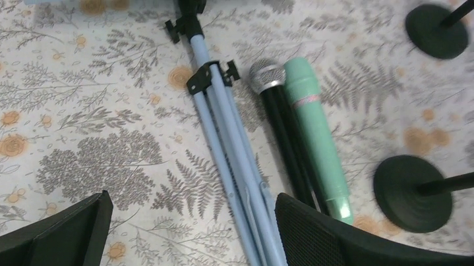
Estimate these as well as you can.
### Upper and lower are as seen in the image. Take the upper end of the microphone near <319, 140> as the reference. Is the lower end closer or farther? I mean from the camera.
closer

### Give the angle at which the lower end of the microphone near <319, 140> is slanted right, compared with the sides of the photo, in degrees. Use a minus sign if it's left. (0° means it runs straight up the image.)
18

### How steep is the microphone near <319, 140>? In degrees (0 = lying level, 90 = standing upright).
4°

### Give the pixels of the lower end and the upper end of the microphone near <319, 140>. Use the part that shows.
<346, 225> and <292, 59>

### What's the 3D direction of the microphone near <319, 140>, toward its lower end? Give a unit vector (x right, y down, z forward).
[0.25, 0.94, -0.24]

